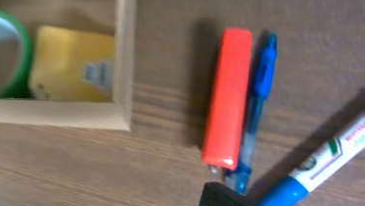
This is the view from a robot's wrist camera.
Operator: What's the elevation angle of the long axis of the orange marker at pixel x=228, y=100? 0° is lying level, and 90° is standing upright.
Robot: 8°
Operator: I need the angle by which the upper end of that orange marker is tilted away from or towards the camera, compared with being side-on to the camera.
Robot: Away from the camera by 7°
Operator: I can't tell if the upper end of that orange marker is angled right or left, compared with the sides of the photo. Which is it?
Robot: Right
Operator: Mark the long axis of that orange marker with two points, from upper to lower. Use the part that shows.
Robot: x=239, y=28 and x=217, y=173
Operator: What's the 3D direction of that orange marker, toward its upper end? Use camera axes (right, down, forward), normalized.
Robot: [0.16, -0.98, 0.10]
